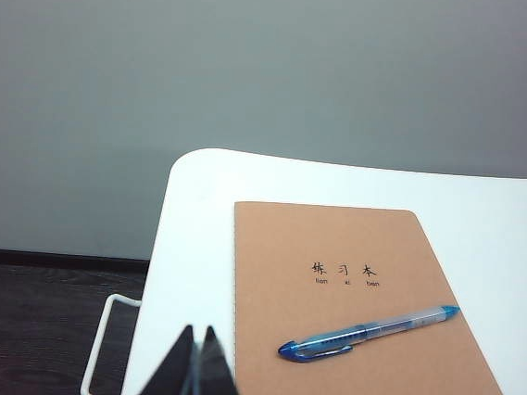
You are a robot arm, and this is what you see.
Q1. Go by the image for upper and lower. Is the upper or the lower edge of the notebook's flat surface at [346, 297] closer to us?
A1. The lower edge.

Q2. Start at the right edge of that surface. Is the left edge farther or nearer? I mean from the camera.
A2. Nearer.

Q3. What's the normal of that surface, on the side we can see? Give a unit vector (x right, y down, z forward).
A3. [0.12, -0.76, -0.64]

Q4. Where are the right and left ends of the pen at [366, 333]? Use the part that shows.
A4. [458, 307] and [279, 357]

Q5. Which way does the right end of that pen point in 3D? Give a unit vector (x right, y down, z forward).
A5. [0.93, -0.14, 0.35]

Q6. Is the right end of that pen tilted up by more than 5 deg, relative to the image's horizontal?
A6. Yes.

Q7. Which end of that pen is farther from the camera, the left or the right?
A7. The right end.

